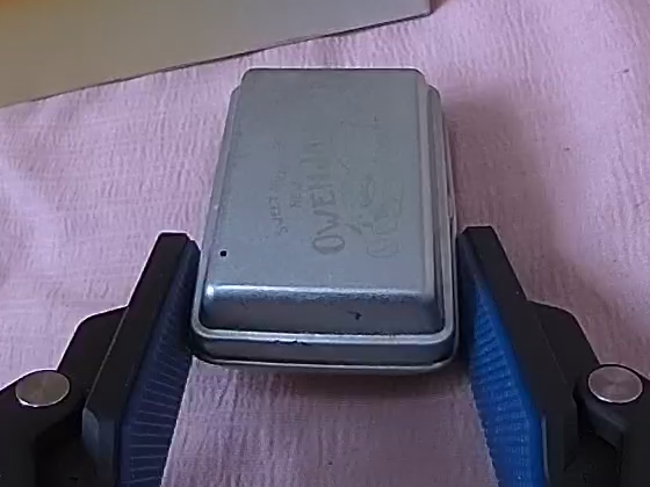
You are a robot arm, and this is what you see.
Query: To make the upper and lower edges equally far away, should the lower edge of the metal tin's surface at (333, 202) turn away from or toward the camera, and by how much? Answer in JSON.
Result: {"turn": "away", "degrees": 32}
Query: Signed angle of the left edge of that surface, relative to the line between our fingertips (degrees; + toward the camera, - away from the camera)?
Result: -6
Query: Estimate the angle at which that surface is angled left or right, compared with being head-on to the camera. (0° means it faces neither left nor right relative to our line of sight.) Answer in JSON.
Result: {"direction": "left", "degrees": 6}
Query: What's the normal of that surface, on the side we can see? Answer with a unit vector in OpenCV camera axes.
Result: [-0.10, -0.49, -0.87]
